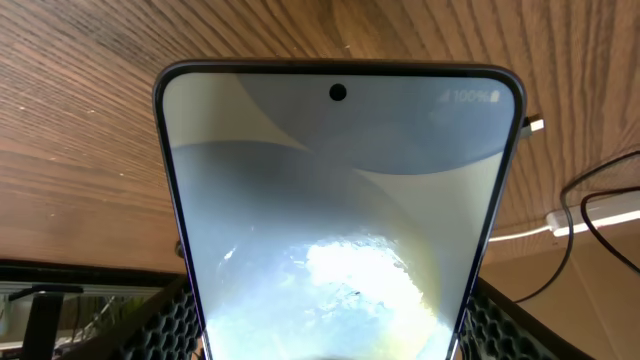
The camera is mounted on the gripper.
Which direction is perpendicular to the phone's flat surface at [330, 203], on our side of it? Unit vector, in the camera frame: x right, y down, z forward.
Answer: [-0.01, 0.47, -0.88]
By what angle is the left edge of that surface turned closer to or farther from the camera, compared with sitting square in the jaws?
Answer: 0 deg
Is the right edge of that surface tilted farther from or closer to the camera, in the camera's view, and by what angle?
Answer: Farther from the camera by 1 deg
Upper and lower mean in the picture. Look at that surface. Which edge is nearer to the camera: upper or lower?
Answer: The upper edge
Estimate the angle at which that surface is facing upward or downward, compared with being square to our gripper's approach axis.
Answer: Downward by 2 deg
